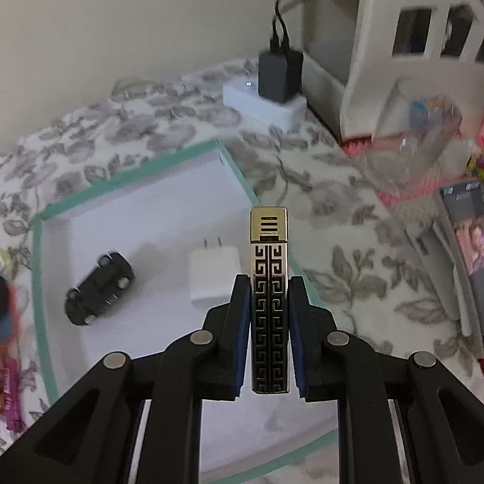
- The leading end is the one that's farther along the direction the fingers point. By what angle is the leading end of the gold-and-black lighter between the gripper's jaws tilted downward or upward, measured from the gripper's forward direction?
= 56 degrees upward
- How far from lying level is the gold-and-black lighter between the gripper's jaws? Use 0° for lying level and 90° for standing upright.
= 18 degrees
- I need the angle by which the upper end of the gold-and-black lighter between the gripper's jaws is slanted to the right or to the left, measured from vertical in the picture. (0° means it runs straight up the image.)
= 1 degree to the left
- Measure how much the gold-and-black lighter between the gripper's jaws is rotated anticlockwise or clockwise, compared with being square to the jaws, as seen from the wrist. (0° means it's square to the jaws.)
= 1 degree anticlockwise
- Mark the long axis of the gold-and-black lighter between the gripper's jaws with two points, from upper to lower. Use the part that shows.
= (269, 206) and (271, 393)
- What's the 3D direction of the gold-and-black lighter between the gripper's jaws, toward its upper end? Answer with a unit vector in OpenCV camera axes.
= (0.02, -0.98, 0.22)
